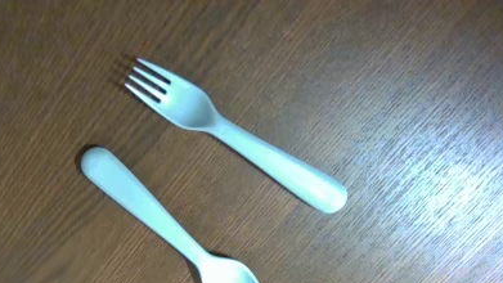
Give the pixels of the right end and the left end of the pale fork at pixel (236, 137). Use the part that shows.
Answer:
(343, 205) and (131, 71)
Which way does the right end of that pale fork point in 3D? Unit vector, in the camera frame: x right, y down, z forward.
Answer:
[0.81, 0.52, 0.26]
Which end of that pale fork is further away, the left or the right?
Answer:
Right
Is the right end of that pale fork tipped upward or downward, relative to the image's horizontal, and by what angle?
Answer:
32 degrees down
